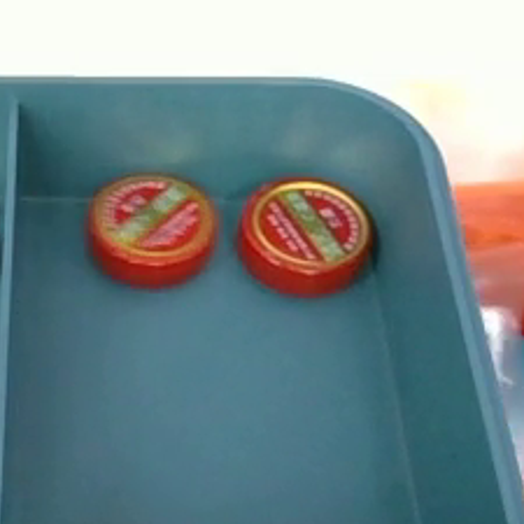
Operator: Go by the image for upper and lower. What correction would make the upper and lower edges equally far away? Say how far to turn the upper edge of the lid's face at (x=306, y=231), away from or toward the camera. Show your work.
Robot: Normal (right, down, forward): x=0.17, y=-0.66, z=-0.73
Result: turn it toward the camera by 44 deg
